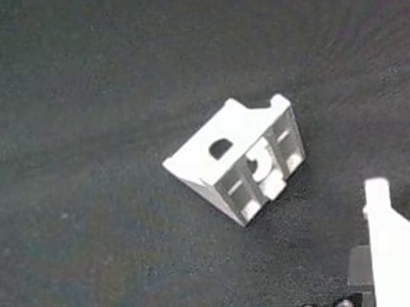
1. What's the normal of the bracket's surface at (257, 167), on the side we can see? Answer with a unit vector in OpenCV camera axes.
(0.67, 0.54, -0.52)
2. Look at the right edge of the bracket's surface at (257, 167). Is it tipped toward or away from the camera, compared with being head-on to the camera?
Away from the camera.
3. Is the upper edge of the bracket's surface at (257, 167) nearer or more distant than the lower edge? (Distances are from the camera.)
Nearer.
